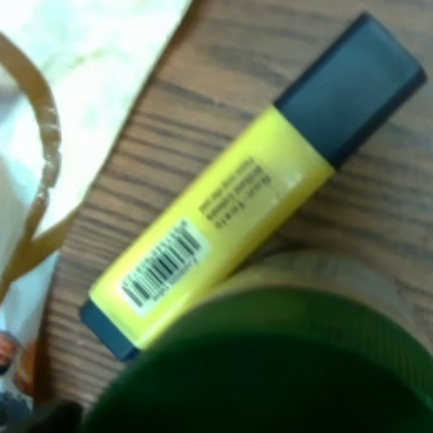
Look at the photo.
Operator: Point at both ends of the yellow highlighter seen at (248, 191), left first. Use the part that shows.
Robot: (97, 339) and (399, 43)
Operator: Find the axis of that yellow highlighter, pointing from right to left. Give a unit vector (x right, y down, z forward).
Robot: [-0.70, 0.69, 0.21]
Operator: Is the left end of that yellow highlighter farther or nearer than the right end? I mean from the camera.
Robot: Farther
